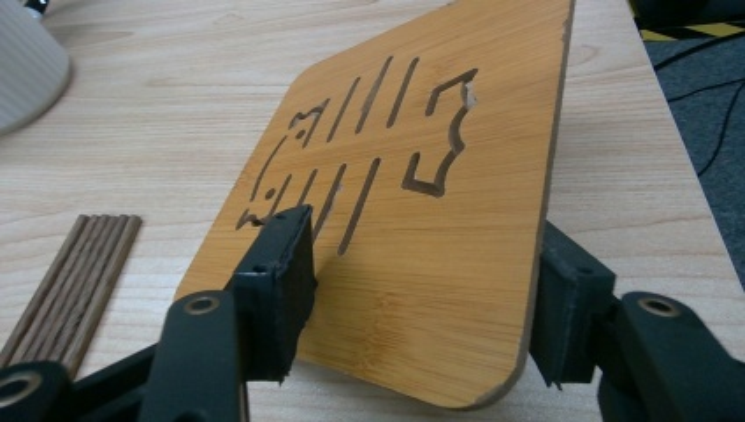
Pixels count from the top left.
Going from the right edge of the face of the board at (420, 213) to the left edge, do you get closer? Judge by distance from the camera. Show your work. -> Normal (right, down, forward): [-0.55, -0.48, -0.68]
Result: no
